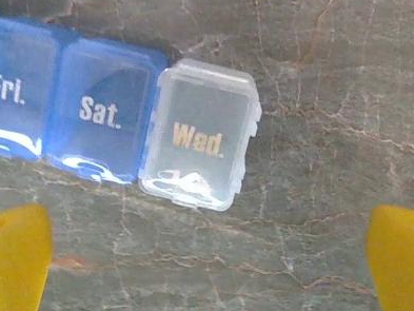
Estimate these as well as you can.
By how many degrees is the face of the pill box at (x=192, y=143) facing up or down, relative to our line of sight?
16° down.
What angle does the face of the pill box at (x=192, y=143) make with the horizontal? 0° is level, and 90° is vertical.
7°.
